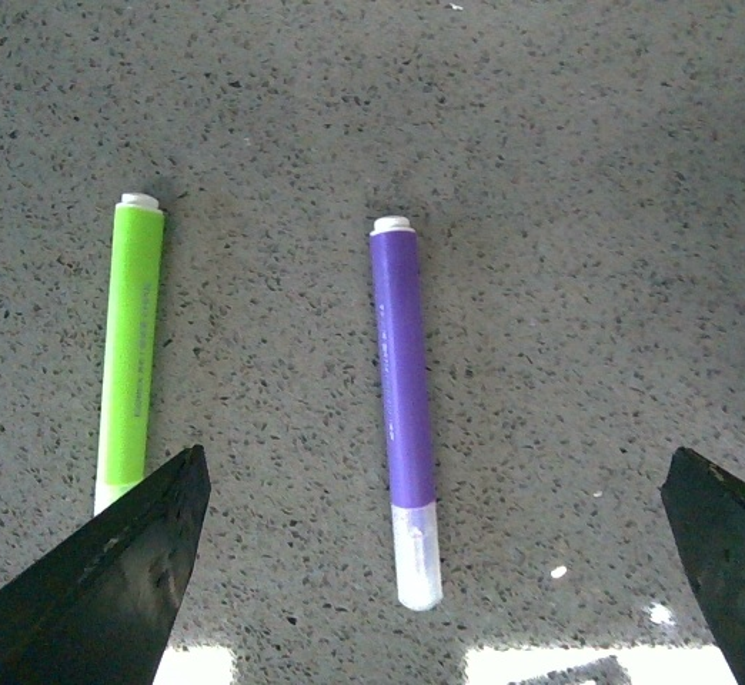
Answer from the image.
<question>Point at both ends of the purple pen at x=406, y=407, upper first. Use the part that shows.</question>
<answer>x=388, y=217 and x=425, y=610</answer>
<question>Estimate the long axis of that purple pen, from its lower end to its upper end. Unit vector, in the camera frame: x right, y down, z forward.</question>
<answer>(-0.09, -1.00, 0.01)</answer>
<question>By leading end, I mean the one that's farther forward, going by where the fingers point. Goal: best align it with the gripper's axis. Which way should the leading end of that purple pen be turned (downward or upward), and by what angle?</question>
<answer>turn it 60° down</answer>
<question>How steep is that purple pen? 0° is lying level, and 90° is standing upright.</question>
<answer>1°</answer>
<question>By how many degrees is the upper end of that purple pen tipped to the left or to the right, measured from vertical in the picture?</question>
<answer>5° left</answer>
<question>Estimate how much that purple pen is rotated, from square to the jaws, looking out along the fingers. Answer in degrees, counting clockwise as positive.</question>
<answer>-8</answer>
